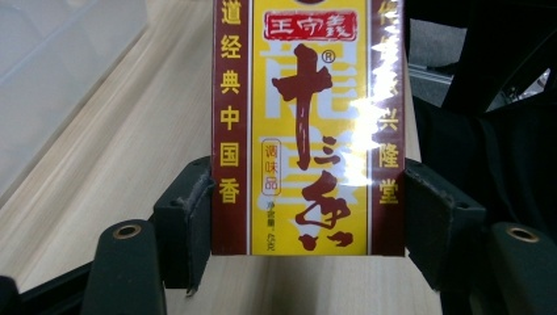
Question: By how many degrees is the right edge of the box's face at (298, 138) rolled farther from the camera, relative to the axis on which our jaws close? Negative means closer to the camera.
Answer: -2

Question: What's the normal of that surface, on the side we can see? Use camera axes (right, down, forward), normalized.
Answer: (-0.03, 0.00, -1.00)

